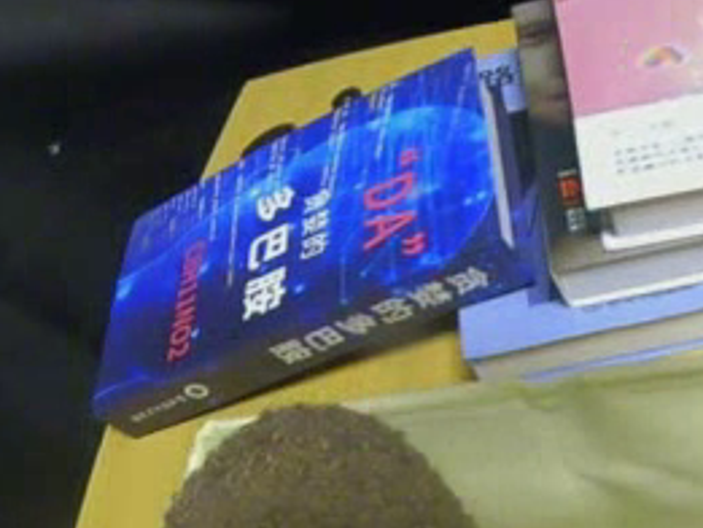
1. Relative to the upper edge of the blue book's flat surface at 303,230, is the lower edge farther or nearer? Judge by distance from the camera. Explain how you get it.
Normal (right, down, forward): x=-0.58, y=-0.54, z=-0.61
Result: Nearer
